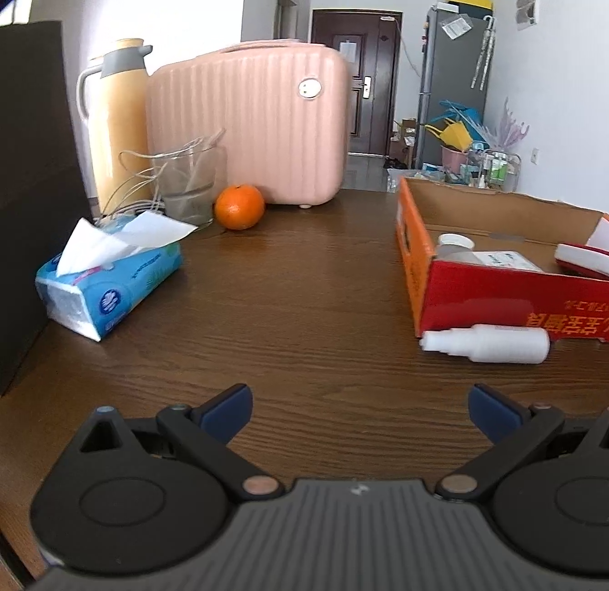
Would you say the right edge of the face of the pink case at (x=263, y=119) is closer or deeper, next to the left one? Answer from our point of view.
Closer
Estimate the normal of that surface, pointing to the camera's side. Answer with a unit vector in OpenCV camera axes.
x=-0.15, y=0.58, z=-0.80
